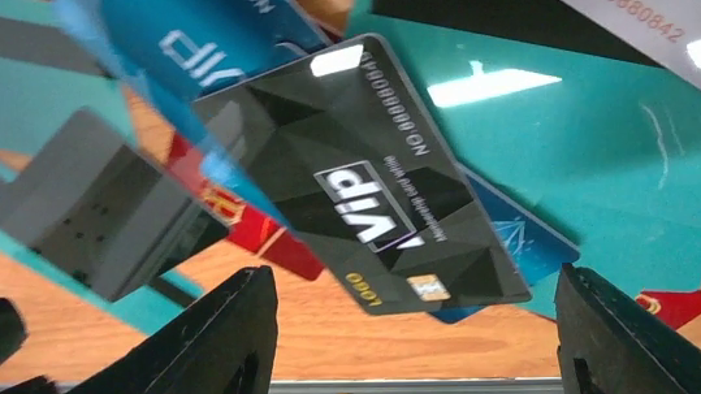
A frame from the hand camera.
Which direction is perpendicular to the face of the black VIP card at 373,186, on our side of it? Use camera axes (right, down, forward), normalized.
(-0.30, 0.70, -0.65)
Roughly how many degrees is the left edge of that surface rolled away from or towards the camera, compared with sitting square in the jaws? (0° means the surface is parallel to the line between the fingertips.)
12° away from the camera.
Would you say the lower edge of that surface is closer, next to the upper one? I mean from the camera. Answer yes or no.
No.
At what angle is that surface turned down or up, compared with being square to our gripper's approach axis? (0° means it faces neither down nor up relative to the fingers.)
11° down.
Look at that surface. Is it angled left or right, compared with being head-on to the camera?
Left.
